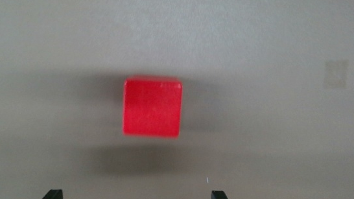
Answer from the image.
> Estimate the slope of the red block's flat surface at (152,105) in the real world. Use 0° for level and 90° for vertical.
2 deg
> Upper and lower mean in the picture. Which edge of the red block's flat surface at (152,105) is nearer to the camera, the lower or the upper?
Upper
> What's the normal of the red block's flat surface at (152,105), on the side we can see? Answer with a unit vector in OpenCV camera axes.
(0.09, 0.23, -0.97)
